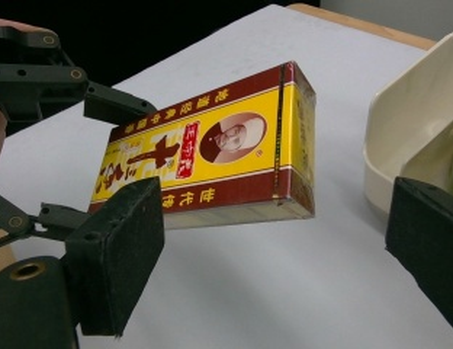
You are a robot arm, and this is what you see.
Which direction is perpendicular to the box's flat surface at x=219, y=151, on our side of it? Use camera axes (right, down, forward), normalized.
x=-0.59, y=-0.36, z=-0.72

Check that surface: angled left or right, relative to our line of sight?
left

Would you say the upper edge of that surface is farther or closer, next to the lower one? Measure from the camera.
farther

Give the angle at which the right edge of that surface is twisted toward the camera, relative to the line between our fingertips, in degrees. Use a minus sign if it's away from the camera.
33

